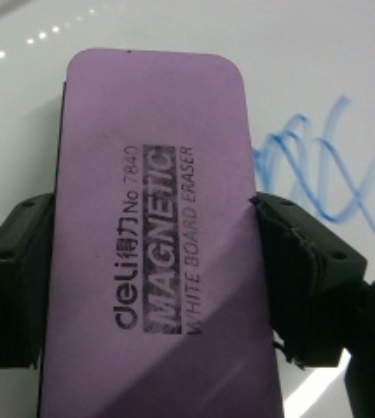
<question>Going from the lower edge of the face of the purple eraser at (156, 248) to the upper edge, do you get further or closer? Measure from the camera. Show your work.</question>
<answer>Normal (right, down, forward): x=0.22, y=-0.35, z=-0.91
Result: further</answer>
